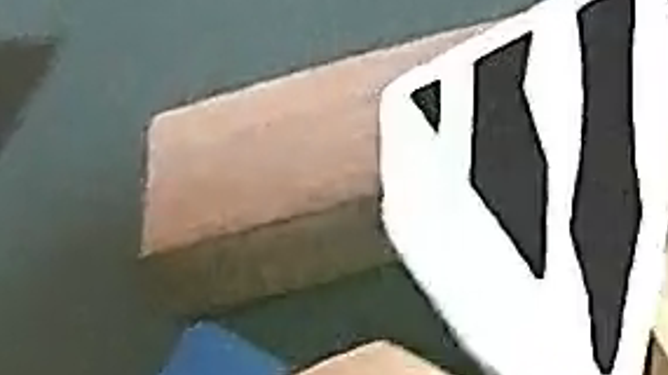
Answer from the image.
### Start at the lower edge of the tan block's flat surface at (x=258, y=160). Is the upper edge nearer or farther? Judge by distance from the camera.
Farther.

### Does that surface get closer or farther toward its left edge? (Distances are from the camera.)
Farther.

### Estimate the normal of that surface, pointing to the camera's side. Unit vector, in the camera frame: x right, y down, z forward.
[-0.30, -0.66, -0.69]

